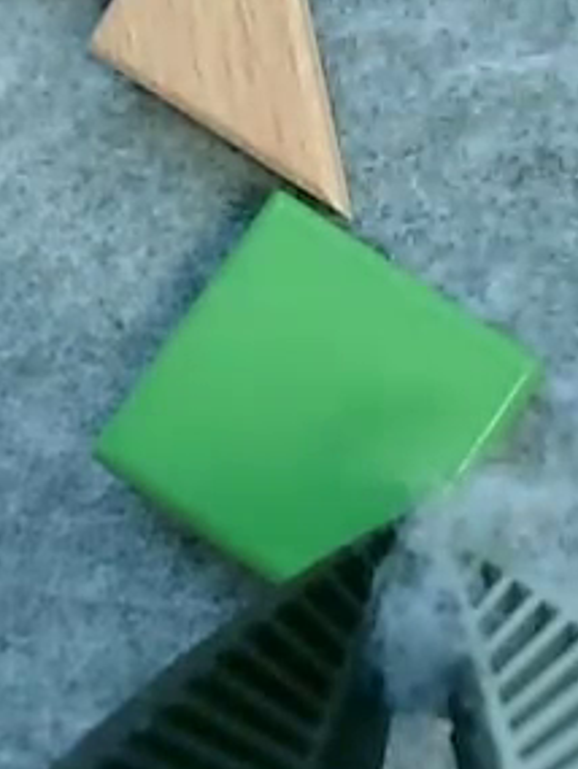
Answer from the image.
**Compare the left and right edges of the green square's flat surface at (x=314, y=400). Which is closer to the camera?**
right

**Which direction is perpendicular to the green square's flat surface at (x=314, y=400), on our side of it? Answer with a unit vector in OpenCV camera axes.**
(-0.20, -0.09, -0.97)

